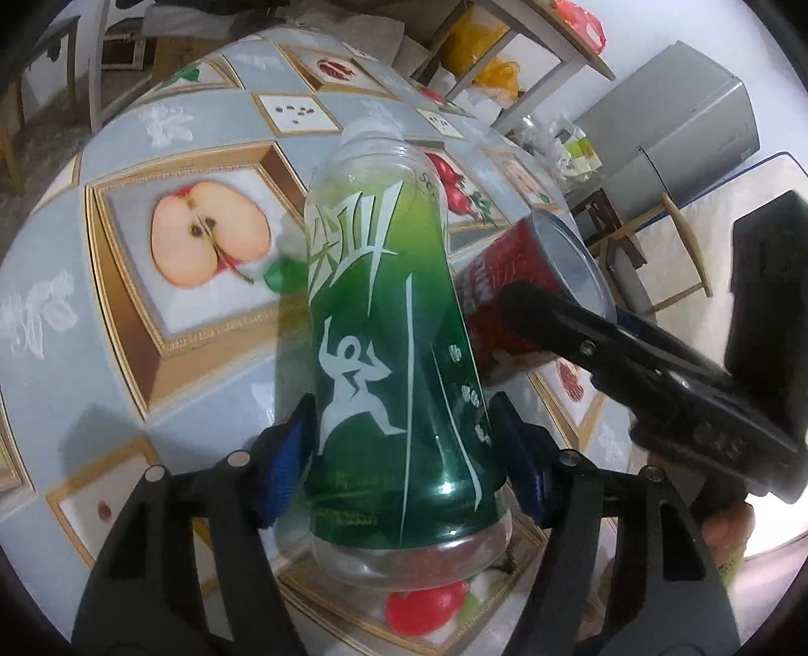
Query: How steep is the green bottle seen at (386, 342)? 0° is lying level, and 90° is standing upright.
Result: 0°
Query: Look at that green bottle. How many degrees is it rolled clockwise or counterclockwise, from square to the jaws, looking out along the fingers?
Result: 8° counterclockwise
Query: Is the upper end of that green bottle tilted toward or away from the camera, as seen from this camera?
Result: away from the camera
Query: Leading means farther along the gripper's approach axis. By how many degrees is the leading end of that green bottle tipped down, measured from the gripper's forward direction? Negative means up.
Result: -51
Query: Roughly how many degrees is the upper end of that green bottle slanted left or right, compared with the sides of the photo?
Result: 6° left
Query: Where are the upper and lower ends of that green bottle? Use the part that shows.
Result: (369, 132) and (410, 550)
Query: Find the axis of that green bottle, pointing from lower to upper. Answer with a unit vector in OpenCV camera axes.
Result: [-0.11, -0.92, 0.37]
